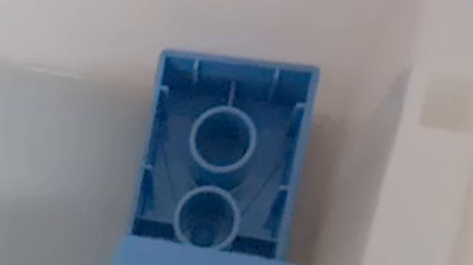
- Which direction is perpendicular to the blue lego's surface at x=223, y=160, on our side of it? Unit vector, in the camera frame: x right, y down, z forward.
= x=0.01, y=-0.33, z=-0.95
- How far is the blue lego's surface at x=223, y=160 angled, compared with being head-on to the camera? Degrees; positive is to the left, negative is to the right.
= 0
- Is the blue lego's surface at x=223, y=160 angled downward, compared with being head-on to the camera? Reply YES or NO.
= NO
